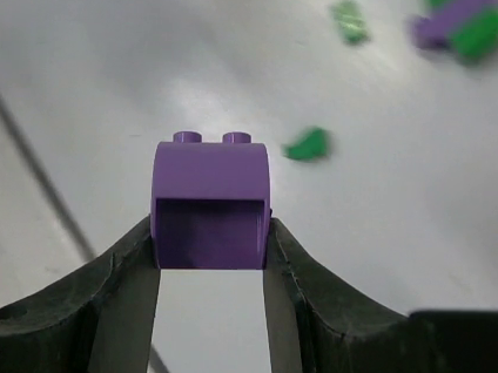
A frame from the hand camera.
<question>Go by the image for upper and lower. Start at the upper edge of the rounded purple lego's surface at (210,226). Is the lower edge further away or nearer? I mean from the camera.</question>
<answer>further away</answer>
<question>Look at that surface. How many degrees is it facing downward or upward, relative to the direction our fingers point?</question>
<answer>41 degrees upward</answer>
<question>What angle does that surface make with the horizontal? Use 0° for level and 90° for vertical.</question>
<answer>29 degrees</answer>
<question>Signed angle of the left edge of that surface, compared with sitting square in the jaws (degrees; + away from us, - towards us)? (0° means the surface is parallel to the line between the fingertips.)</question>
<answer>-4</answer>
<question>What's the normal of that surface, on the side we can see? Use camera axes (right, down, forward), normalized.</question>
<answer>[0.10, 0.19, -0.98]</answer>
